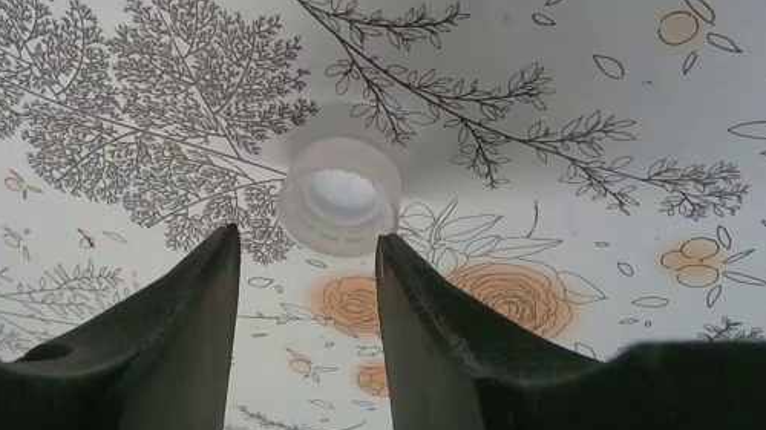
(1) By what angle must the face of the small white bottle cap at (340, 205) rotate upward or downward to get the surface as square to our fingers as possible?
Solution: Turn it 17° down
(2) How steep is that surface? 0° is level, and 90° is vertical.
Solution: 5°
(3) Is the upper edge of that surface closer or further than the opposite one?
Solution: Closer
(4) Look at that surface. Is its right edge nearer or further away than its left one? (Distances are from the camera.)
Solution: Nearer
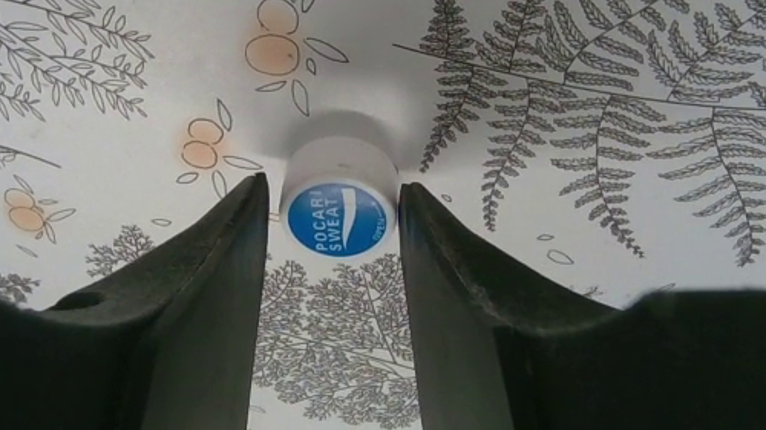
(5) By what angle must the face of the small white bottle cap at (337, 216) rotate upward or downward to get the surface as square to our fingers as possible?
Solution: Turn it 29° down
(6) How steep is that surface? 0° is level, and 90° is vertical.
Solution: 12°
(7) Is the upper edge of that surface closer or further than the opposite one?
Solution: Closer
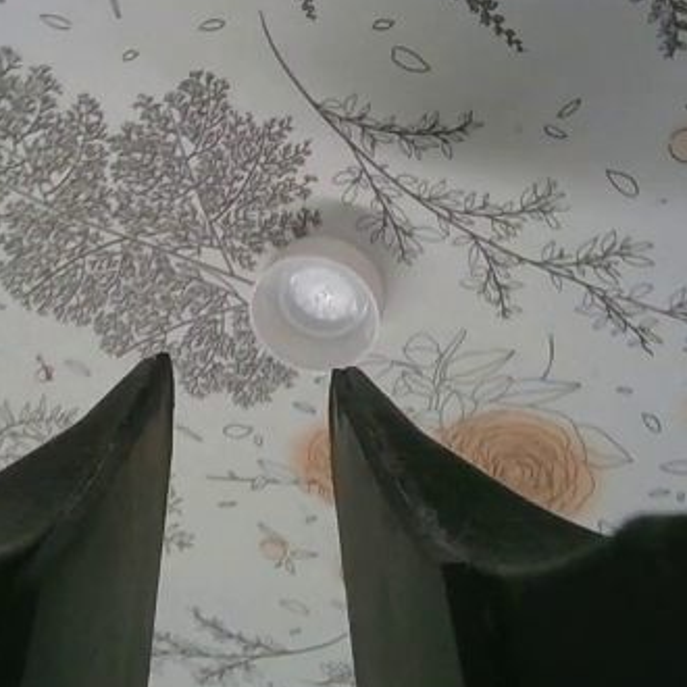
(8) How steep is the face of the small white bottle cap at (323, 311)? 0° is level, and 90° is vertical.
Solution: 2°
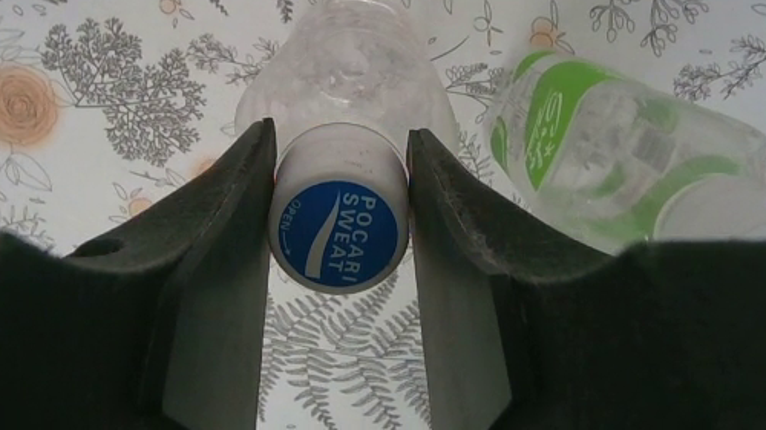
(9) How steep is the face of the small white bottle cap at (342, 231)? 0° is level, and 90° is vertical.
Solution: 2°
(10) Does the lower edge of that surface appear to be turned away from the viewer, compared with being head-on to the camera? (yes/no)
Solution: Yes
